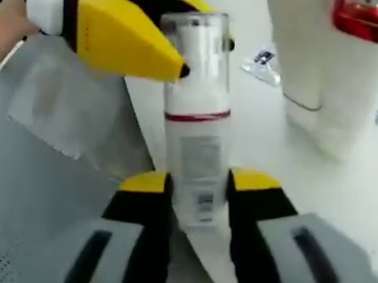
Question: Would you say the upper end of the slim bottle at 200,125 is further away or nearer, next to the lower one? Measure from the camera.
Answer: Nearer.

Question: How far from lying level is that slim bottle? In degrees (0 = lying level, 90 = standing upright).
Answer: 54°.

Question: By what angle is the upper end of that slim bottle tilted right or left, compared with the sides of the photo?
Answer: 2° right.

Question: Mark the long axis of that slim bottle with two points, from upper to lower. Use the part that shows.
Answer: 204,12 and 195,236

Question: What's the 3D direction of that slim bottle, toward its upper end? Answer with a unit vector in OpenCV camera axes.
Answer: (0.02, -0.87, -0.48)

